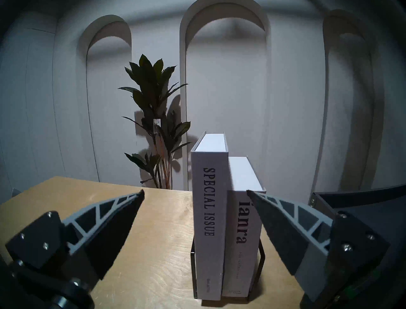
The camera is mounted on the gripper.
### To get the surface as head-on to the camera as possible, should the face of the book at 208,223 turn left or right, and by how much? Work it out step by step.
Normal (right, down, forward): x=-0.11, y=0.27, z=-0.96
Result: turn it right by 6 degrees

